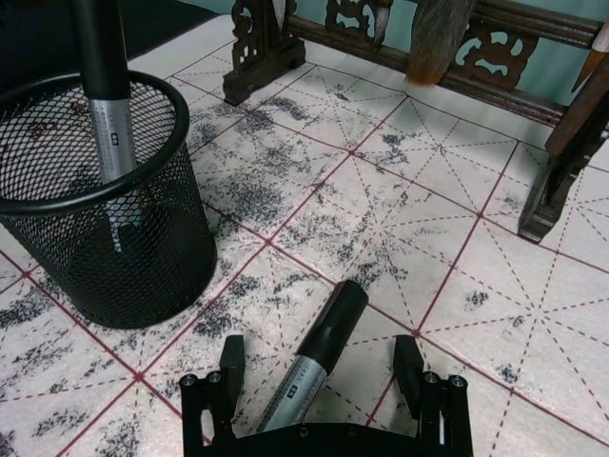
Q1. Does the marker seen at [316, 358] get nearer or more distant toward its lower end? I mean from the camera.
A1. nearer

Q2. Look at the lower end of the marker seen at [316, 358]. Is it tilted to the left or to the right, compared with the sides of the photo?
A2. left

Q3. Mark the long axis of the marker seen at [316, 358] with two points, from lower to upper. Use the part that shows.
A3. [268, 440] and [358, 284]

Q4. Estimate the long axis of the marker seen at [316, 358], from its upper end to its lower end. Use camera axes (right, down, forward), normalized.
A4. (-0.51, 0.69, -0.51)

